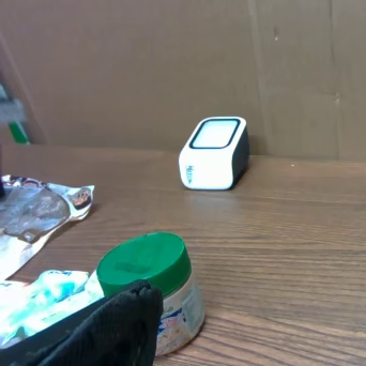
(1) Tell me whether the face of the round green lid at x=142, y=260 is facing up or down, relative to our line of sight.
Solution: up
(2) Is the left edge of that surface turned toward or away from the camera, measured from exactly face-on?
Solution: away
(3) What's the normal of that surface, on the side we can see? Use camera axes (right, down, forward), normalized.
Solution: [-0.23, -0.89, -0.40]
